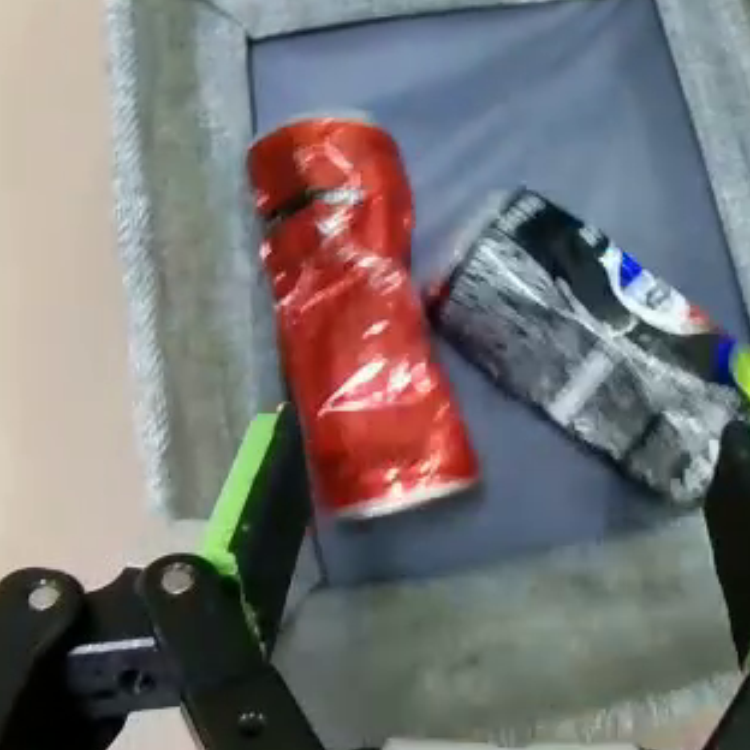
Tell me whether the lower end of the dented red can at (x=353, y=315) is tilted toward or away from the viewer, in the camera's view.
toward
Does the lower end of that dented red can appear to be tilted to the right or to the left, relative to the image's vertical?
right
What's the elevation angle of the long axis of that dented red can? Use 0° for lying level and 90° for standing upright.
0°
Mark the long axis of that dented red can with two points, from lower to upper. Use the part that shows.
(x=398, y=512) and (x=311, y=118)
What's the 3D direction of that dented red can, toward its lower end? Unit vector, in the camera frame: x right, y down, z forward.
[0.22, 0.96, -0.16]
